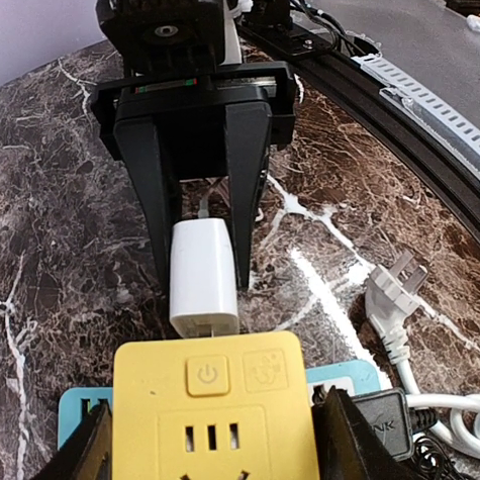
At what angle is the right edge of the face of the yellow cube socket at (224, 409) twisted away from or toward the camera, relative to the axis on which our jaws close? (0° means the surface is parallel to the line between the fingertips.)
toward by 4°
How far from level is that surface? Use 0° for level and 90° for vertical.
3°
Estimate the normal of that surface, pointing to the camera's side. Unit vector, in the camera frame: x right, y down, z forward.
[0.02, -0.58, -0.82]
